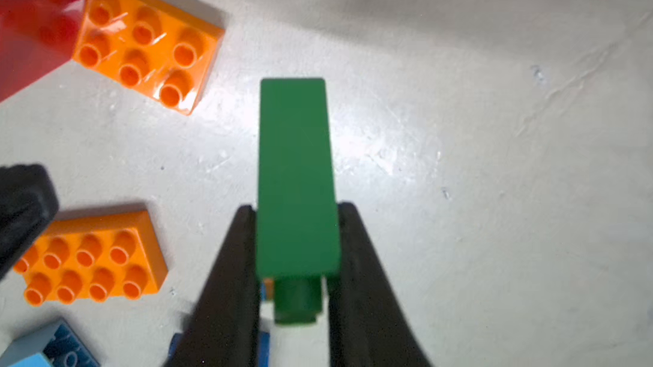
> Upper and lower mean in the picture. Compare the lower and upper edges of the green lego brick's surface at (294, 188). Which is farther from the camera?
The upper edge
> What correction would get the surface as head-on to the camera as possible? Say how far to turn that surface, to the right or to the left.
Turn it to the left by 2 deg
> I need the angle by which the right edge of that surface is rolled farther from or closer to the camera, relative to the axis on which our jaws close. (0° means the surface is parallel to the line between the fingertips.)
Farther from the camera by 1 deg
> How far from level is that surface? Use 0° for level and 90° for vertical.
61 deg
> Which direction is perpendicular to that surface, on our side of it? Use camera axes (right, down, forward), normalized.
[0.09, -0.40, -0.91]
